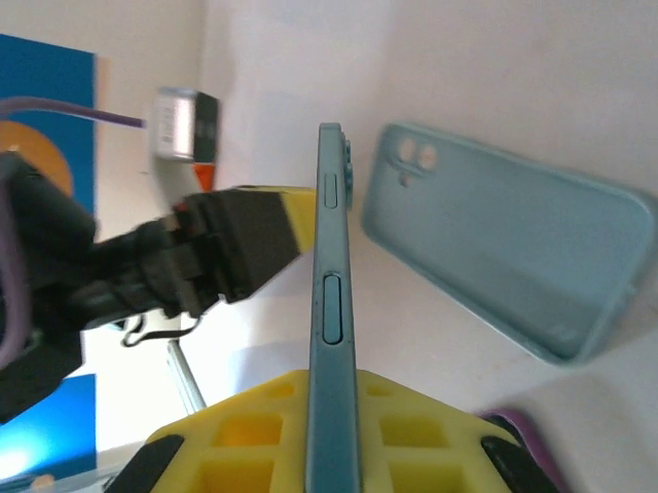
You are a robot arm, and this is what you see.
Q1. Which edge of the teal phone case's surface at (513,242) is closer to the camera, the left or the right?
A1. Right.

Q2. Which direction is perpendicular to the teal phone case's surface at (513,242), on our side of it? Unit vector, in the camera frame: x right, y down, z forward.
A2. (-0.83, 0.02, -0.56)

